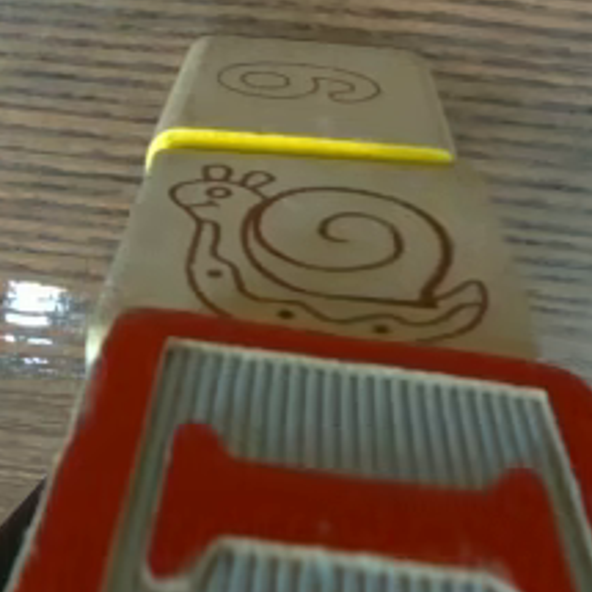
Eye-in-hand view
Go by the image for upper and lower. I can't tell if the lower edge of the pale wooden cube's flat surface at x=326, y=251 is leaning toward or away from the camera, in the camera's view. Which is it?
Toward.
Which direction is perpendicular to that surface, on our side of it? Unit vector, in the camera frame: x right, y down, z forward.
[0.07, -0.77, -0.63]
